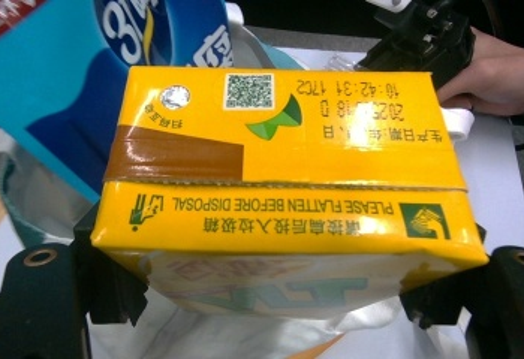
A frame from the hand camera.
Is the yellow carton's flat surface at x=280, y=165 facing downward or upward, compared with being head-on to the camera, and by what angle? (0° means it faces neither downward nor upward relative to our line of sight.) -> 27° up
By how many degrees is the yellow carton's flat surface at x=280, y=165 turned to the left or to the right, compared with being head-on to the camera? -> 5° right
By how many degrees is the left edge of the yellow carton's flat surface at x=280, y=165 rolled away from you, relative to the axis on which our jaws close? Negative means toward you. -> 3
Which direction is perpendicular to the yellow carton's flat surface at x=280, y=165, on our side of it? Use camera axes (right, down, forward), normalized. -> x=0.03, y=-0.42, z=-0.91
